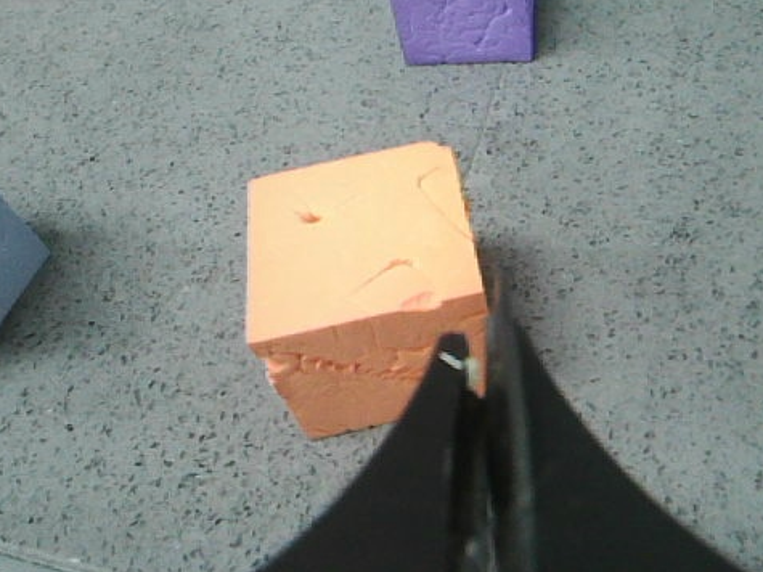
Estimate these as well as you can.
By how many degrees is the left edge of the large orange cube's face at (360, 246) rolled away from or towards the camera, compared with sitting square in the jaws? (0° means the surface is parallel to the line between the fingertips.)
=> away by 4°
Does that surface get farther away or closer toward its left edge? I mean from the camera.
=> farther away
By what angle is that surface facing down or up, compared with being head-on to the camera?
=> up by 38°
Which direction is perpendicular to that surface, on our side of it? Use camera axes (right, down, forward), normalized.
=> (-0.18, -0.56, -0.81)
